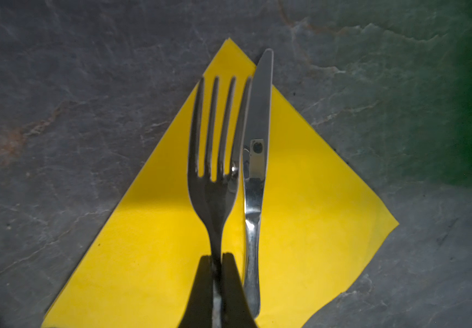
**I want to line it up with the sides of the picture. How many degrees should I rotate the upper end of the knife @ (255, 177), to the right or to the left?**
turn it to the left by 3 degrees

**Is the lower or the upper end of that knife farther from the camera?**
the lower end

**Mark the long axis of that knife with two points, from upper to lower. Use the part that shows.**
(262, 49) and (248, 316)

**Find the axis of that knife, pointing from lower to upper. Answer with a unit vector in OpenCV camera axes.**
(0.02, -0.94, -0.33)

